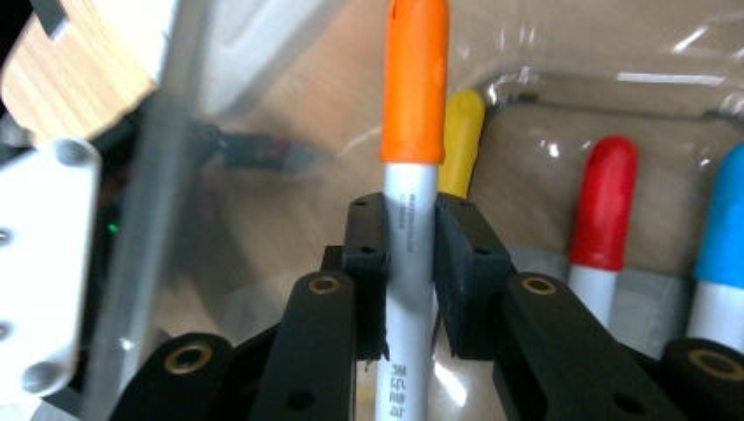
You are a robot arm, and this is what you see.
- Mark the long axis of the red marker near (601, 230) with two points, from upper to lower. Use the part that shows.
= (617, 137) and (585, 320)
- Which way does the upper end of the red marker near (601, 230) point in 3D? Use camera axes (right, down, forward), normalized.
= (0.14, -0.99, -0.05)
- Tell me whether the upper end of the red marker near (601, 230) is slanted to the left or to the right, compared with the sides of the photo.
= right
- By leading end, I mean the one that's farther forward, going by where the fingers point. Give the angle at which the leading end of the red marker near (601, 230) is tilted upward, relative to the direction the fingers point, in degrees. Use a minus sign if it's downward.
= 75
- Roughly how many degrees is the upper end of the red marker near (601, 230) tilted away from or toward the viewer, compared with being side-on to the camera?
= toward by 1 deg
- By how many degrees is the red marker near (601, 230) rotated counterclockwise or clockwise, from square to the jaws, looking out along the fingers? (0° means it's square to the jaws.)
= CW by 8 deg
